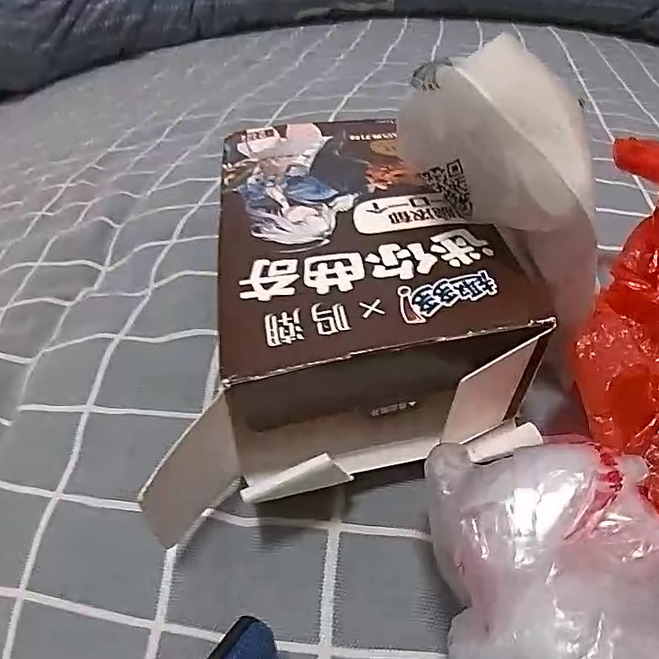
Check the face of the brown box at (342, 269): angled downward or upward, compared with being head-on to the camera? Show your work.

Normal (right, down, forward): [-0.10, -0.70, -0.71]
Result: Up.

